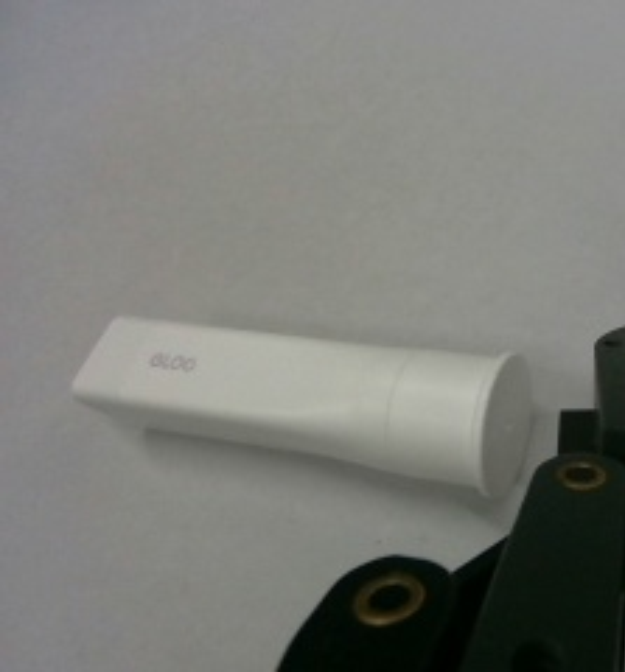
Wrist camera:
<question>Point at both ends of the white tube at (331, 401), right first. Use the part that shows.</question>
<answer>(530, 432) and (78, 363)</answer>
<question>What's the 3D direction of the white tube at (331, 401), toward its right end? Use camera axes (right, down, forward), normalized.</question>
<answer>(0.76, 0.10, -0.64)</answer>
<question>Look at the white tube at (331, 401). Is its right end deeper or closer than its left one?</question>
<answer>closer</answer>
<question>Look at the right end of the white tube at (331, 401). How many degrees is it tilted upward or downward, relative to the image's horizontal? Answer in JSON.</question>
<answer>{"direction": "down", "degrees": 9}</answer>
